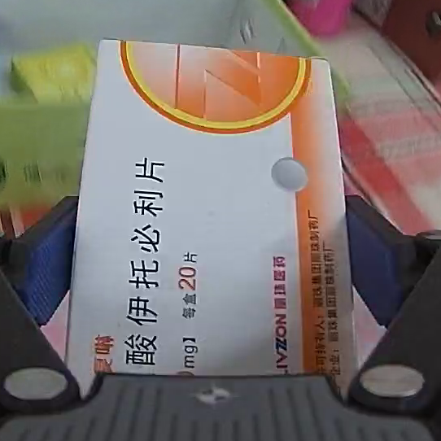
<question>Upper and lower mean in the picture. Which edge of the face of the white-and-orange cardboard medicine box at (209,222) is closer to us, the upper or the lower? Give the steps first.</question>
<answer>Normal (right, down, forward): x=0.14, y=-0.33, z=-0.93
Result: the lower edge</answer>
